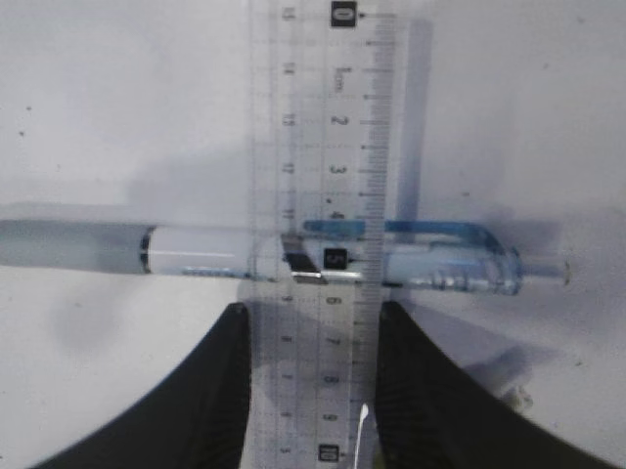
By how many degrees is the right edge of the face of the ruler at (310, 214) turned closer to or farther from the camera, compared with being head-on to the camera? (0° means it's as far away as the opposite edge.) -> 12 deg closer
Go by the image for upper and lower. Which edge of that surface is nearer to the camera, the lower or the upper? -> upper
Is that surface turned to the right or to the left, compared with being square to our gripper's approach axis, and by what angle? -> 13 deg left
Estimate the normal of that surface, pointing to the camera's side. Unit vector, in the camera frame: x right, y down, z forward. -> x=-0.19, y=0.26, z=-0.95
